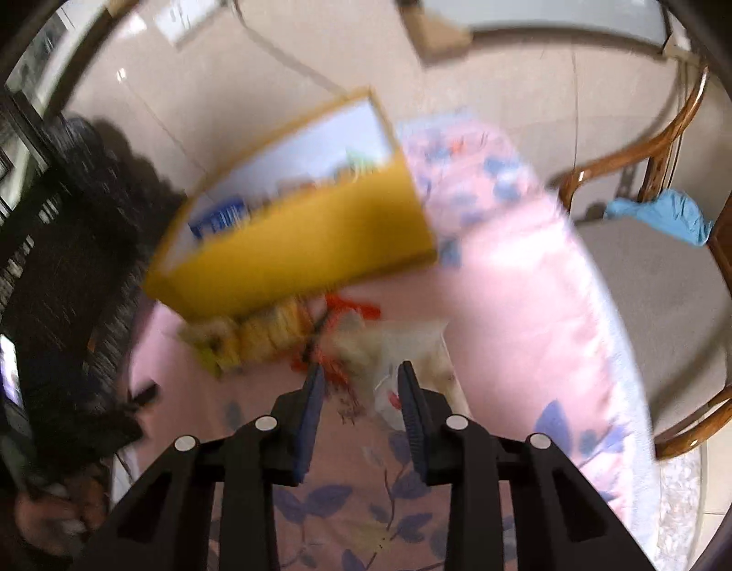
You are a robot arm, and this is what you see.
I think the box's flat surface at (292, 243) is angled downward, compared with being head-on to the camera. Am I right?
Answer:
yes
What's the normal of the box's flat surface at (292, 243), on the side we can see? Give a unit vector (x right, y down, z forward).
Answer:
[0.06, 0.79, -0.61]
